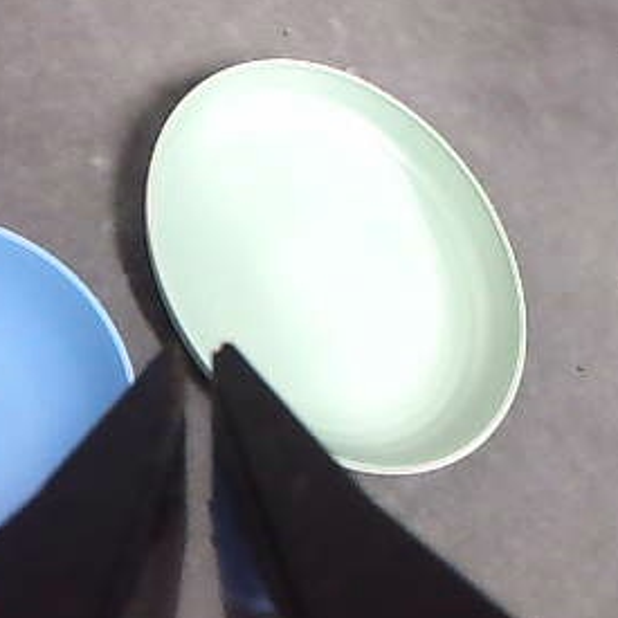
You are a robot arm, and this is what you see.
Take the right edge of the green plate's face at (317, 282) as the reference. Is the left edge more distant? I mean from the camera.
no
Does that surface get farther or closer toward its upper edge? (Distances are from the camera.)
farther
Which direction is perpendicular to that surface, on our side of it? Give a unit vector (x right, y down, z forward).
x=0.53, y=-0.36, z=-0.77
